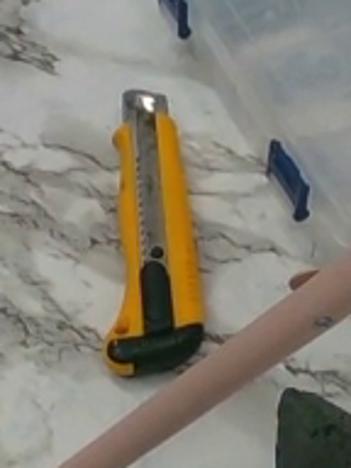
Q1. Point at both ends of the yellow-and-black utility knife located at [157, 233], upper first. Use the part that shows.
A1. [147, 90] and [166, 374]

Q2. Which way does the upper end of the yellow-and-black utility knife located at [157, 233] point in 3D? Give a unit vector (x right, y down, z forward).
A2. (-0.07, -0.80, 0.60)

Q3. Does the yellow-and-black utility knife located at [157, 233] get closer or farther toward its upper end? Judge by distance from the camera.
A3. Farther

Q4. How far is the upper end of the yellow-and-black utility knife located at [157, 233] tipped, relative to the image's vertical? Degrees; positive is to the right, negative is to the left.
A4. -4

